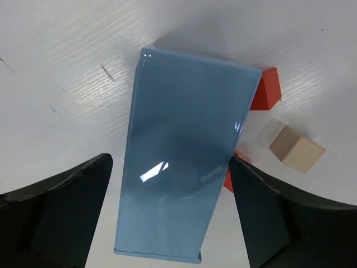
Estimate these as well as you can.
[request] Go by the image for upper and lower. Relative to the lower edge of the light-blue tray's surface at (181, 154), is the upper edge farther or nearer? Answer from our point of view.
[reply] Nearer
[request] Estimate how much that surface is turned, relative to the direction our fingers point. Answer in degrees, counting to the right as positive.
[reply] 1
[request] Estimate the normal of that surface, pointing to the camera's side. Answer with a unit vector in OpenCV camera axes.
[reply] [0.01, 0.38, -0.92]
